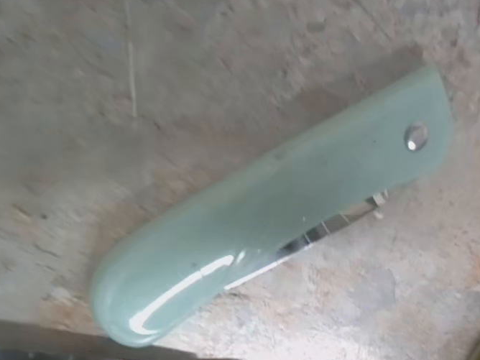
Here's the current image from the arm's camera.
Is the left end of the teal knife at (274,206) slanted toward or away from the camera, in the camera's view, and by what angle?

Toward by 6°

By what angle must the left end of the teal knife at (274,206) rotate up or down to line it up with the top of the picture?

Turn it up by 31°

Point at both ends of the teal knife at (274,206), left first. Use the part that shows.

(93,315) and (450,100)

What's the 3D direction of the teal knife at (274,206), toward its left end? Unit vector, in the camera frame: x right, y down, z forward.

(-0.87, 0.49, -0.06)

